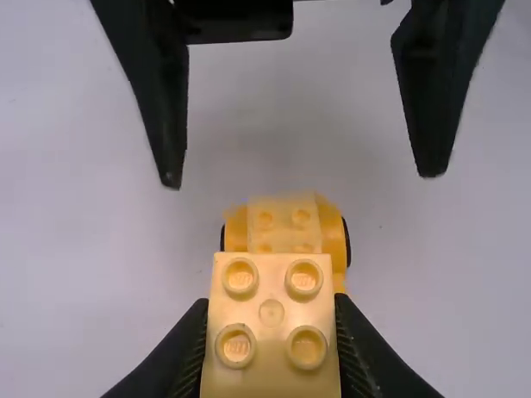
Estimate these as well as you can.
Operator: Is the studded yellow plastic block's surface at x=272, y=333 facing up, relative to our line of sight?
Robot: Yes.
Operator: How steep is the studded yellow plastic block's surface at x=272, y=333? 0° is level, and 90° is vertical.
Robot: 3 degrees.
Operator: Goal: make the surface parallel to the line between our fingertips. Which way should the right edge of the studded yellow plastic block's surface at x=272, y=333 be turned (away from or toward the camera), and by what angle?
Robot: Turn it away from the camera by 1 degree.
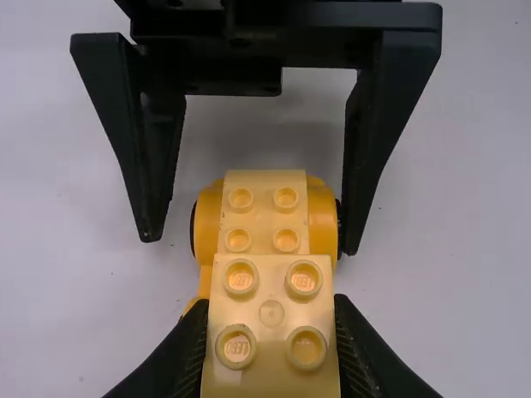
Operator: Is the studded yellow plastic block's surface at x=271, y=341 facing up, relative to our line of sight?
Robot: Yes.
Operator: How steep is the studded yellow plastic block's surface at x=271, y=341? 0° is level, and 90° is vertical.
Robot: 9 degrees.
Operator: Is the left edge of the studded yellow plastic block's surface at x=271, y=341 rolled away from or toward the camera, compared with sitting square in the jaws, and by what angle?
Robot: Away from the camera by 5 degrees.
